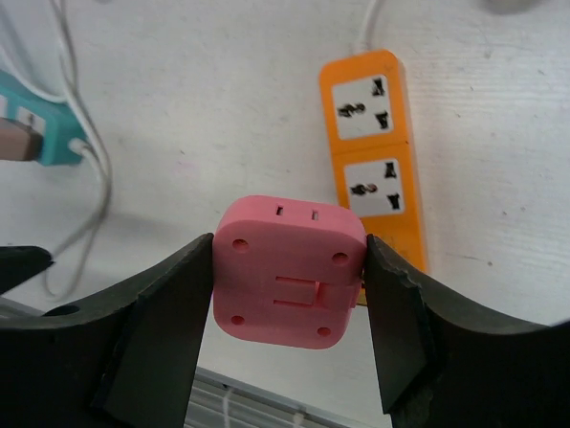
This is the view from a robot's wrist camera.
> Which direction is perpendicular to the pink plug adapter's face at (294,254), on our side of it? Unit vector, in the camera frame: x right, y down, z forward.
(-0.09, 0.55, -0.83)
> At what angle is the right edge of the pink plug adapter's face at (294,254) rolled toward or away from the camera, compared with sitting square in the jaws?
toward by 2 degrees
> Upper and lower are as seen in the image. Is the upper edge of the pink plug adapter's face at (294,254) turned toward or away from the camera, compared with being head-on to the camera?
toward
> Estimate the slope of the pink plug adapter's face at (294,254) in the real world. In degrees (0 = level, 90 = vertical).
27 degrees
